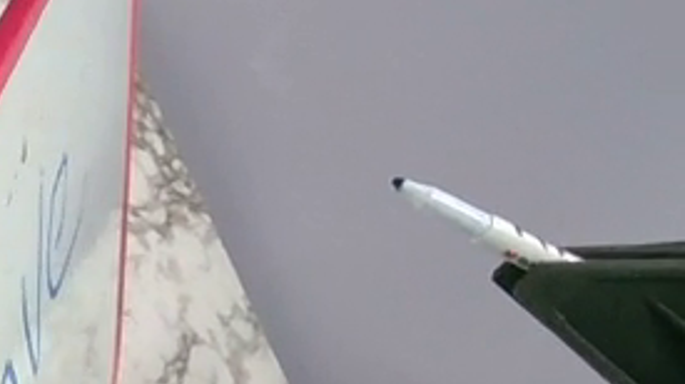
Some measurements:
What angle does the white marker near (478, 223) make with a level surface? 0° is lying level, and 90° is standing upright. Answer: 33 deg
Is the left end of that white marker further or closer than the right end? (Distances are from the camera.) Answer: Closer
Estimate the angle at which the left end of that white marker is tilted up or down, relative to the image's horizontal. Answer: Up by 27 deg
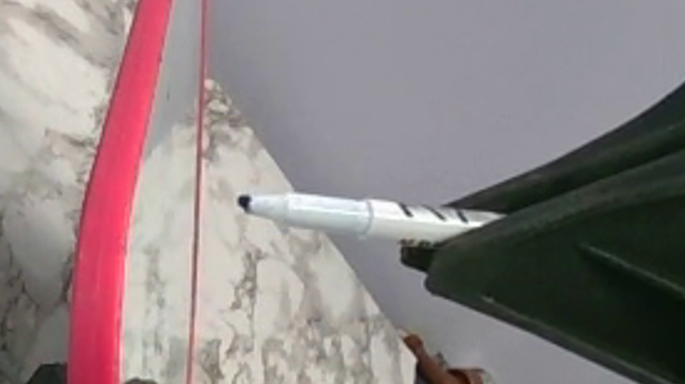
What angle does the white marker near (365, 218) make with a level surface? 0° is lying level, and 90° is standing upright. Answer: 41 deg
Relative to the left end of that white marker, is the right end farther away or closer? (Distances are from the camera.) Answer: Farther away
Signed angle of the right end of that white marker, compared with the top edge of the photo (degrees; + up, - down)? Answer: -5
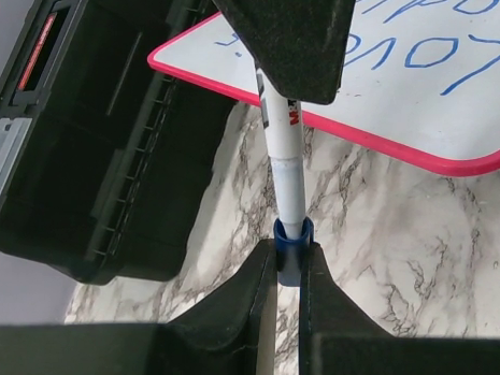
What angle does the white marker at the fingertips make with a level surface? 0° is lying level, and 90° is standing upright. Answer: 51 deg
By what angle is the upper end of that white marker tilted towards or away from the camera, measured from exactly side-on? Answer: Towards by 34 deg
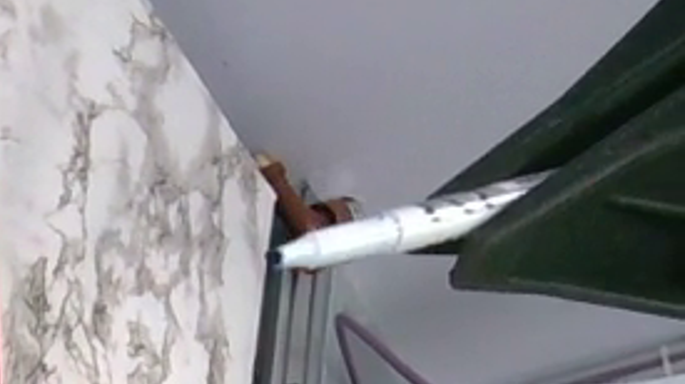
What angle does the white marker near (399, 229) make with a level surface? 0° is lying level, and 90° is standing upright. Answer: 37 deg
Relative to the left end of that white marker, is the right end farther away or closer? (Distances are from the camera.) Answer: Farther away
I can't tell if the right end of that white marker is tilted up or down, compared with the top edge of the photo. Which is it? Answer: Up
